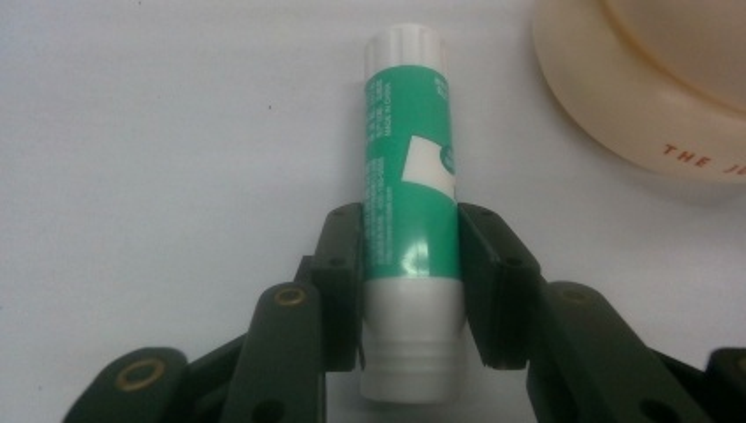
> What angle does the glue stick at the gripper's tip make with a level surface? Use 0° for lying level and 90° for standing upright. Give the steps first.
Ends: upper (405, 24); lower (415, 402)
Axis, lower to upper (right, down, forward): x=-0.01, y=-0.99, z=0.16
Up: x=0.04, y=-0.29, z=-0.96
Result: 7°
